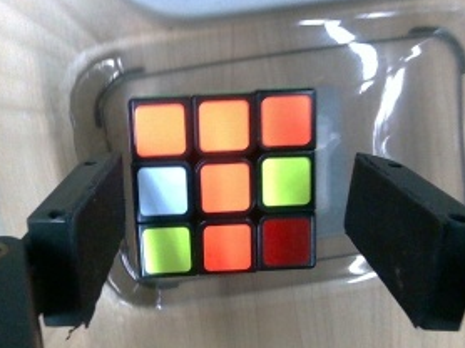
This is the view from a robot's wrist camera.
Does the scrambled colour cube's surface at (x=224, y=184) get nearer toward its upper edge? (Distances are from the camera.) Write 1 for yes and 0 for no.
1

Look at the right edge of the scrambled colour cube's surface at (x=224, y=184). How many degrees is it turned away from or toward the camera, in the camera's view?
4° away

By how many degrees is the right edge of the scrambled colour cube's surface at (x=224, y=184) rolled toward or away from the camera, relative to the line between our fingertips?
0°

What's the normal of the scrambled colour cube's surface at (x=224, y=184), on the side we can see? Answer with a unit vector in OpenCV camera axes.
[0.09, 0.17, -0.98]

